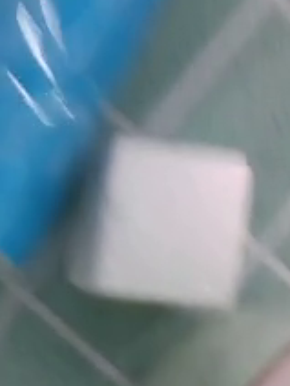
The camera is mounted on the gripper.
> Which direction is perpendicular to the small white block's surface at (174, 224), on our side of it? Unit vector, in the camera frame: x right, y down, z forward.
x=0.23, y=-0.07, z=-0.97
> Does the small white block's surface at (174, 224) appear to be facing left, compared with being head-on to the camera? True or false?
false
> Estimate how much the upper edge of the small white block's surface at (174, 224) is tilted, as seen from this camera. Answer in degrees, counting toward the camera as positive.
-2
